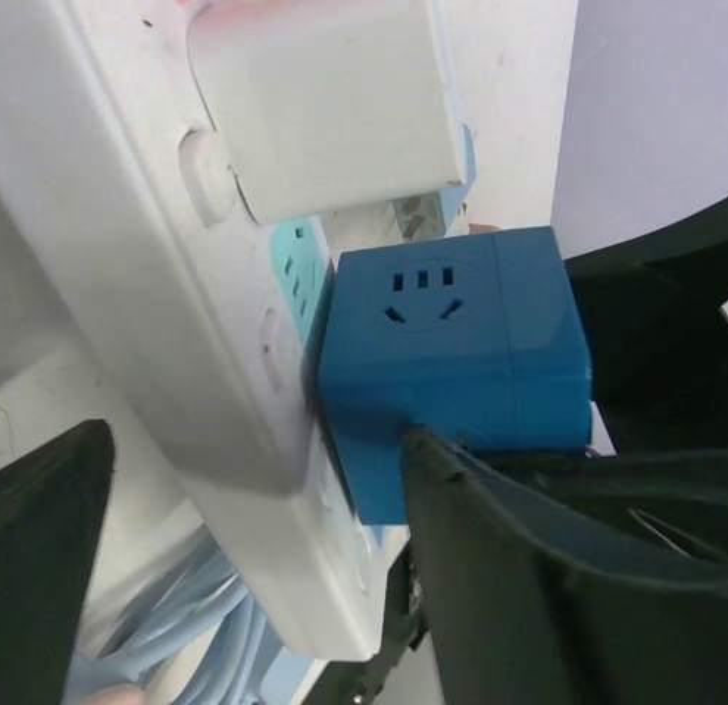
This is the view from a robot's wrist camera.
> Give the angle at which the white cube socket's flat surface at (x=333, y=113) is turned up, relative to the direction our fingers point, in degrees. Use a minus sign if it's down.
10
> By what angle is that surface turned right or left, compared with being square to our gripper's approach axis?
5° left.
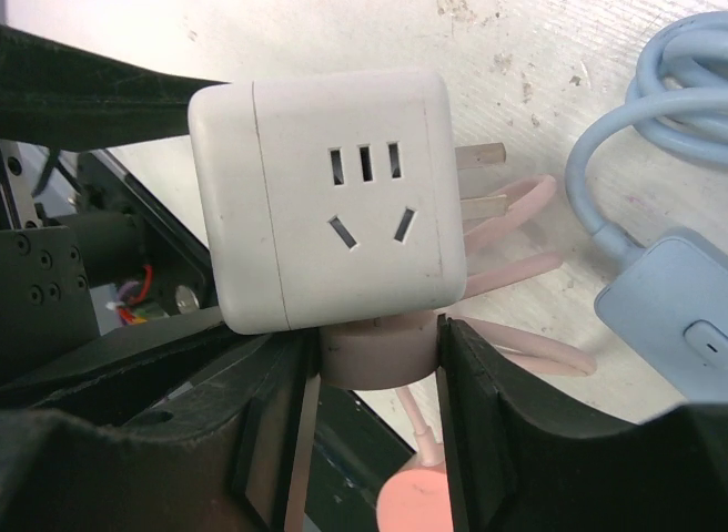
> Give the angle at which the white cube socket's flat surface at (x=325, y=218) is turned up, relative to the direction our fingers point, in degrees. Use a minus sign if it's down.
43
